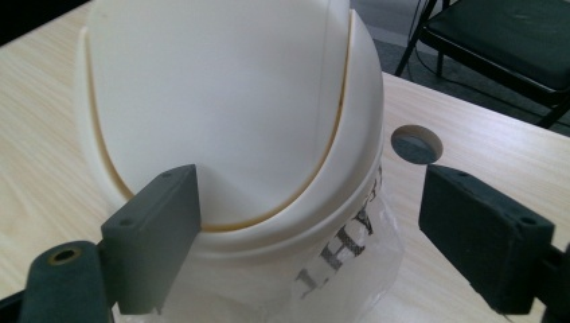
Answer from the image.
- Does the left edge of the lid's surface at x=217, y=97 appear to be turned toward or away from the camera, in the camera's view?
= Away
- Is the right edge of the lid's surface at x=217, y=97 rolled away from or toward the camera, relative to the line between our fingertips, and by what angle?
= 7 degrees toward
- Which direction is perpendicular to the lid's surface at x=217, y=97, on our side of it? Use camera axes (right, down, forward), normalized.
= (-0.12, 0.12, -0.99)
